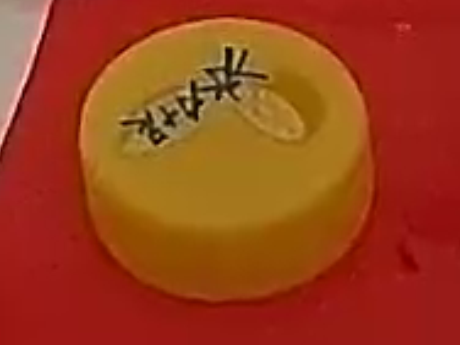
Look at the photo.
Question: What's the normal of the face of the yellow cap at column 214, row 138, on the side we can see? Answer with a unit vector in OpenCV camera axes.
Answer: x=-0.02, y=-0.42, z=-0.91

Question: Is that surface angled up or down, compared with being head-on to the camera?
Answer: up

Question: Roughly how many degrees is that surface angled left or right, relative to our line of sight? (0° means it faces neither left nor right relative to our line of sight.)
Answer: 2° left

